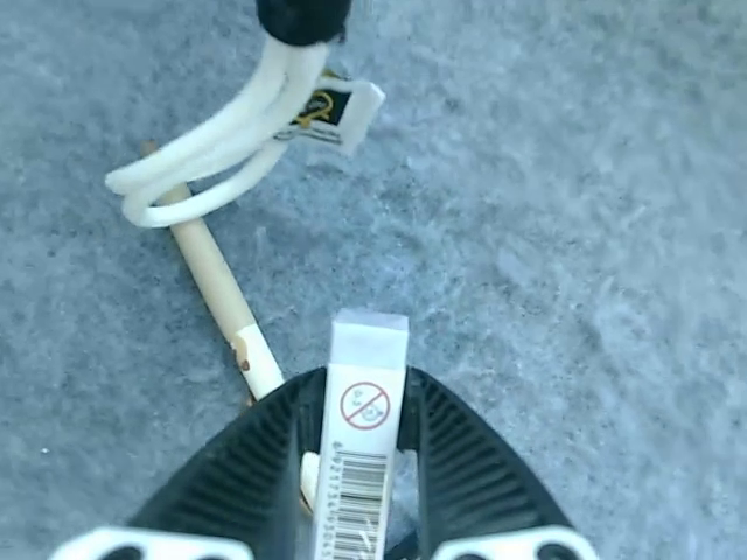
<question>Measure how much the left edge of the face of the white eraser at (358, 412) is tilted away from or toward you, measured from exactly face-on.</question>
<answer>4 deg away from me</answer>
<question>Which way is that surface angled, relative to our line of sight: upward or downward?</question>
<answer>Downward</answer>
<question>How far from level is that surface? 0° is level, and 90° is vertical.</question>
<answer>11 deg</answer>
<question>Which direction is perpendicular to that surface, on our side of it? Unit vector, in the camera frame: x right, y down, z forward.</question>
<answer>(-0.04, 0.15, -0.99)</answer>
